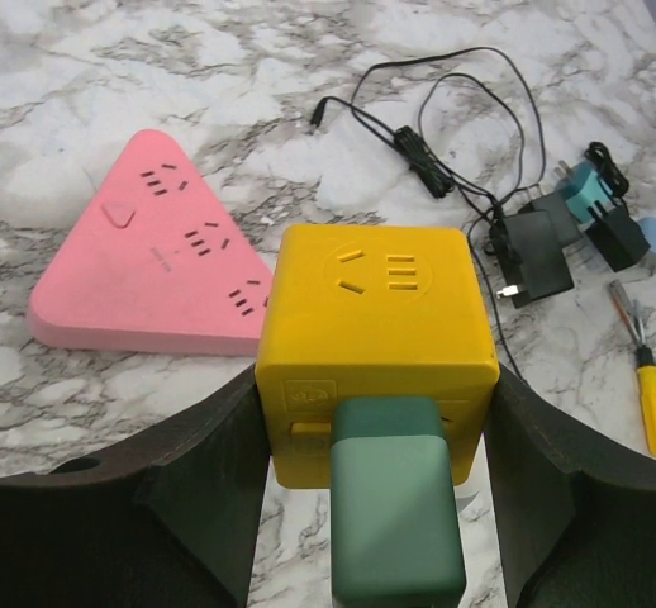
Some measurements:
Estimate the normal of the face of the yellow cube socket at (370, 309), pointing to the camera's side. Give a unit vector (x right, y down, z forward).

x=-0.03, y=-0.73, z=-0.68

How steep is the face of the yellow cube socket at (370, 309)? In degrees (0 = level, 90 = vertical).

35 degrees

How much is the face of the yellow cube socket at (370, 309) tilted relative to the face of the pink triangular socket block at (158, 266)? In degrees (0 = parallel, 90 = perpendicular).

36 degrees

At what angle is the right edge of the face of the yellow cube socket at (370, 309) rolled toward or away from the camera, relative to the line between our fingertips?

4 degrees away

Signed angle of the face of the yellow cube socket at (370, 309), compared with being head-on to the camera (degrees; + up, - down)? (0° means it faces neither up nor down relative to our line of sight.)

46

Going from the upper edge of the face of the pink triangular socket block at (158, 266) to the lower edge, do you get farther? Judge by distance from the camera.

no

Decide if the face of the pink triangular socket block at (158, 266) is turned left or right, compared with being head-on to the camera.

right

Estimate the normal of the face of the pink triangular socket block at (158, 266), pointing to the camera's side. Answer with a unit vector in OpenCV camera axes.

x=0.45, y=-0.37, z=-0.81

